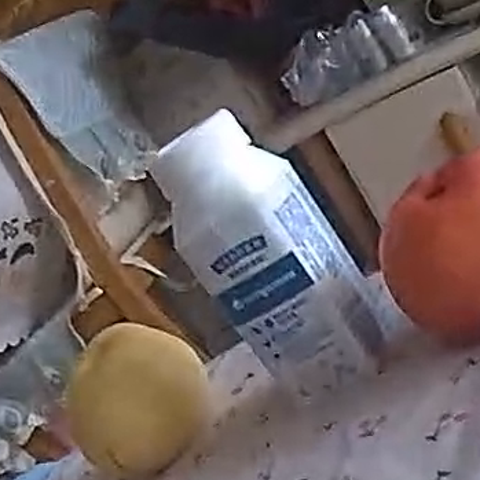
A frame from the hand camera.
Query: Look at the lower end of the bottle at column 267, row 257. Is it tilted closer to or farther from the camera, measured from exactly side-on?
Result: Farther from the camera
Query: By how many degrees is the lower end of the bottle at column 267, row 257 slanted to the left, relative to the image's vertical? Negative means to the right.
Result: -33
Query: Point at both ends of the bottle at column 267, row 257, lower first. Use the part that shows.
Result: column 351, row 385 and column 185, row 131
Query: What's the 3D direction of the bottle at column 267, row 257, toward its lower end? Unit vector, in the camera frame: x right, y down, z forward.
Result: x=0.56, y=0.82, z=0.12
